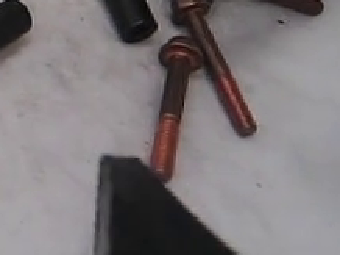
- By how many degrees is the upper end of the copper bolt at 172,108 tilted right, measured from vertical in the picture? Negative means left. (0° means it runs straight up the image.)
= 11
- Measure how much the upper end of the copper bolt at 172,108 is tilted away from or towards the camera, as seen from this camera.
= 38° away from the camera
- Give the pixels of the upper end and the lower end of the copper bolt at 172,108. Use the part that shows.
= 185,38 and 158,180
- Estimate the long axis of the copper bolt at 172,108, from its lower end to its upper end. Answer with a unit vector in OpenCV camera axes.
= (0.16, -0.79, 0.59)
